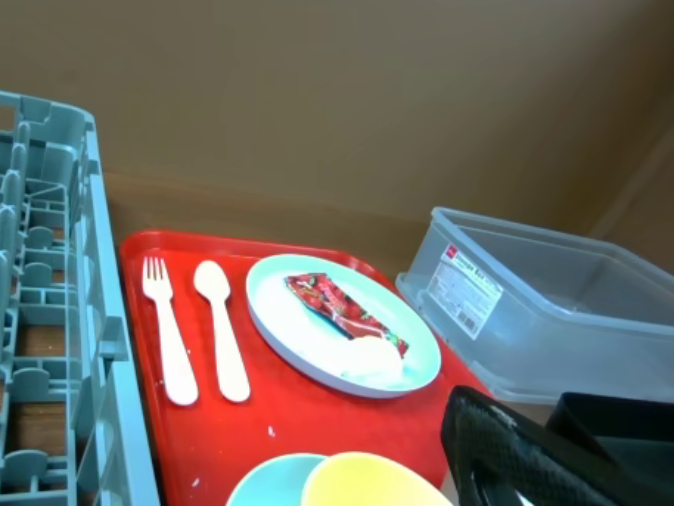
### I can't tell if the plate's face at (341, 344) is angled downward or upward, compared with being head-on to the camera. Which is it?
up

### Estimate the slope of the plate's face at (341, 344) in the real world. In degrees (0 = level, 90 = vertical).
5 degrees

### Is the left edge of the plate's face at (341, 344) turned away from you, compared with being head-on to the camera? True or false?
false

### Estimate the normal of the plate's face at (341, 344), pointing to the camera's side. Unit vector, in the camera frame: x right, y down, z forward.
[0.37, -0.80, -0.47]

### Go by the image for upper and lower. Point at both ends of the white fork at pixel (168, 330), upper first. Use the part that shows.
(151, 257) and (185, 405)

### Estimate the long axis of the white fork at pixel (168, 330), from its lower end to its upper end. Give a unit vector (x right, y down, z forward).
[-0.43, -0.55, 0.71]

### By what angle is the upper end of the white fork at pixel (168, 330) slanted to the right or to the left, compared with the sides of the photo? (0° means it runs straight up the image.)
left by 13 degrees

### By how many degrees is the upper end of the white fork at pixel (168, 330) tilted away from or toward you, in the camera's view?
away by 47 degrees

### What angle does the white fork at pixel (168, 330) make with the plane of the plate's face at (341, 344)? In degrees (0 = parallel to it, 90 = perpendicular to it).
3 degrees

